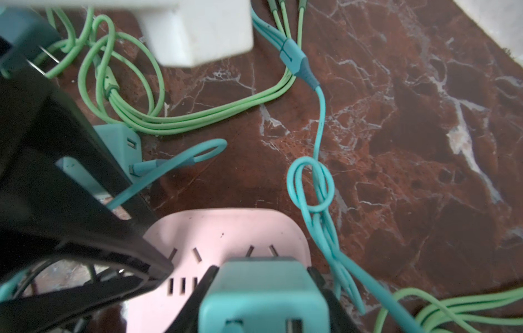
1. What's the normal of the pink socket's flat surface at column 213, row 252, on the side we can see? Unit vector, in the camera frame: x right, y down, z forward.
x=0.05, y=-0.21, z=-0.98
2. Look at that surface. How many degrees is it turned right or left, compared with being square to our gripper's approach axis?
3° right
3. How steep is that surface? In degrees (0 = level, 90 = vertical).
2°
